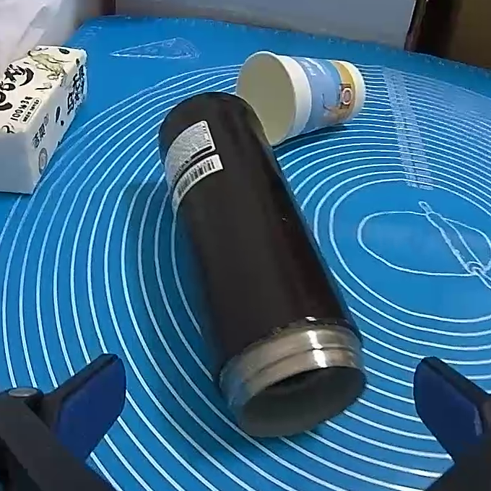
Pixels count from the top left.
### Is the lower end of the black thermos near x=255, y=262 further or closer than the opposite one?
closer

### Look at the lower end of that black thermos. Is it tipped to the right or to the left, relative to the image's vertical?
to the right

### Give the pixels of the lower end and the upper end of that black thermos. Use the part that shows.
x=313, y=430 and x=198, y=94

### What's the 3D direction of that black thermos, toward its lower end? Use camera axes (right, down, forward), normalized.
[0.24, 0.72, -0.65]

